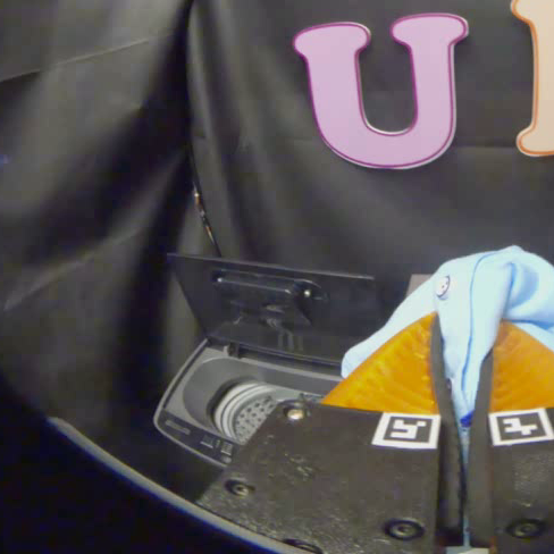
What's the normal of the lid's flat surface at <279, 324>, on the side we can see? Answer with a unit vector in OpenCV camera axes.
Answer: (-0.42, 0.54, -0.73)
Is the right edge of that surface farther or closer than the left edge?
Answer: closer
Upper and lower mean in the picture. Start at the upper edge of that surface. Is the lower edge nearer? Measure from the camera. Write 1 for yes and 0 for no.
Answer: 0
